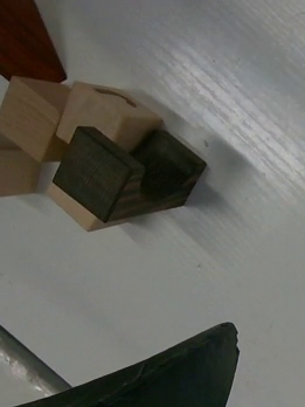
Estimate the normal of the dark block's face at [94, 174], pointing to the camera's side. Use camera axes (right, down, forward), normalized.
x=-0.59, y=0.12, z=-0.80
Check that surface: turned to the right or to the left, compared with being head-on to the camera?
left
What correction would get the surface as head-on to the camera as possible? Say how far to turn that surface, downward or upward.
turn it 6° up
